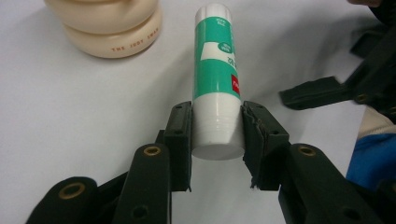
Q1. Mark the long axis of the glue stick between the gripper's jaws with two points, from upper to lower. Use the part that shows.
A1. (213, 3) and (218, 160)

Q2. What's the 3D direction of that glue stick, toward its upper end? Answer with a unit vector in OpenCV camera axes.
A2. (0.01, -0.90, 0.44)

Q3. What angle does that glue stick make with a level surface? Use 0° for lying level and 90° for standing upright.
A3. 1°

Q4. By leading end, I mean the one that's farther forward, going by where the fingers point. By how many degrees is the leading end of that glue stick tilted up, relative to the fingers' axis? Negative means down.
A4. 47

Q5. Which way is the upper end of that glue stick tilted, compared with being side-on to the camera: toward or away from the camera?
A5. away

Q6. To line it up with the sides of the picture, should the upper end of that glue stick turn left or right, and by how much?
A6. turn it right by 2°

